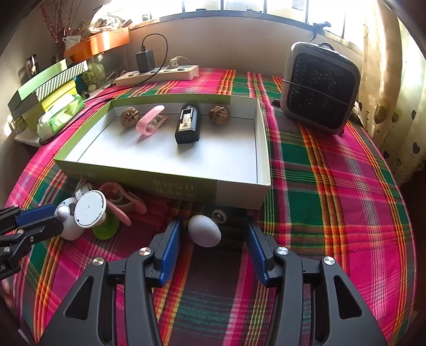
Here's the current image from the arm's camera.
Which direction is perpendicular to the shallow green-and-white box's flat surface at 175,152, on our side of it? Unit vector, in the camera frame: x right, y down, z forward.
[-0.01, -0.63, -0.78]
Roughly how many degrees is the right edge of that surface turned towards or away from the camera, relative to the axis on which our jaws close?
Towards by 1°
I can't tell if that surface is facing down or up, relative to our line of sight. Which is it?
Up
